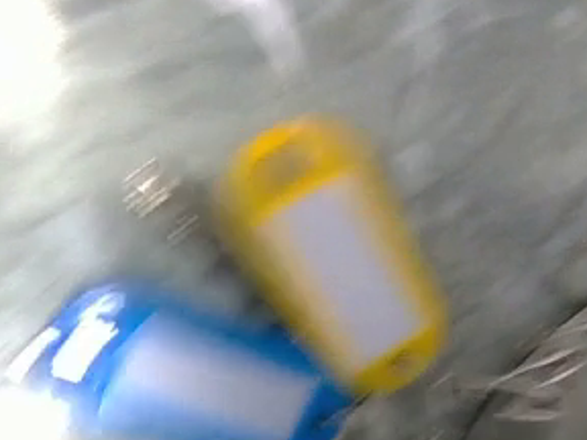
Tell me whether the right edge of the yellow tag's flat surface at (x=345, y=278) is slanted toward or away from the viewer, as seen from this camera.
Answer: away
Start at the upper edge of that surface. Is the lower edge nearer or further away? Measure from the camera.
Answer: further away
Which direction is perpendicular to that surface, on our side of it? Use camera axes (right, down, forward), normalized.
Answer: x=0.25, y=0.20, z=-0.95
